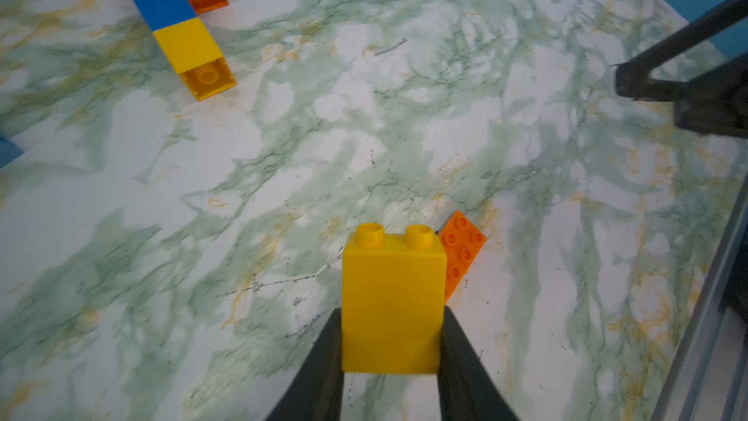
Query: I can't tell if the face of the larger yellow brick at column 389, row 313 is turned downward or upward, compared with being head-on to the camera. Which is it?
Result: down
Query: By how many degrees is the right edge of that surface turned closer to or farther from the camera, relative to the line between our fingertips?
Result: 0 deg
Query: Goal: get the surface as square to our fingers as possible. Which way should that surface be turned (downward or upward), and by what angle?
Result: turn it 21 deg down
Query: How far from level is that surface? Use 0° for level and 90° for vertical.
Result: 29 deg
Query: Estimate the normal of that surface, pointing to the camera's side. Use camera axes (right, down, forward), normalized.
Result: [-0.04, 0.23, -0.97]
